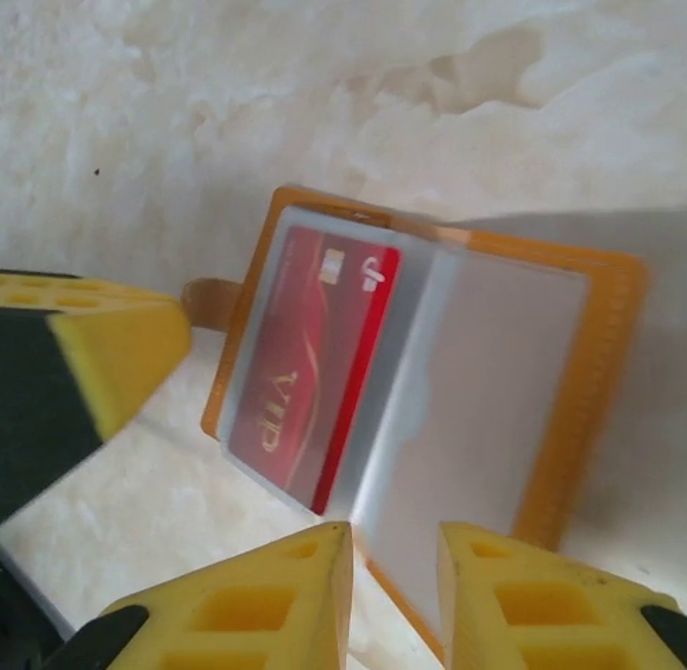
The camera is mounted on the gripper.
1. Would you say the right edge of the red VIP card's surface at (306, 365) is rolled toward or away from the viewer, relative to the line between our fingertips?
toward the viewer
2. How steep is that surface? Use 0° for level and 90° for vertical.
5°
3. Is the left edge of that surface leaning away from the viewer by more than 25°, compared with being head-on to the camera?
yes
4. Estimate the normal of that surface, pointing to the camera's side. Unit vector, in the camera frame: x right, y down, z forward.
[-0.69, -0.12, -0.71]
